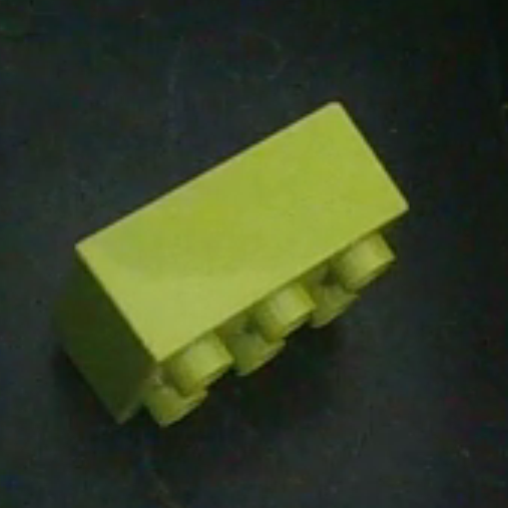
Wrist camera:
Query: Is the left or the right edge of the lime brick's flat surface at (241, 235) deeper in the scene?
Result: right
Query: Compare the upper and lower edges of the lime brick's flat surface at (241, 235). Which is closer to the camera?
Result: lower
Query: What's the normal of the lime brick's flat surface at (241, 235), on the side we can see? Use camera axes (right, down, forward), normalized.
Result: x=0.23, y=-0.43, z=-0.87
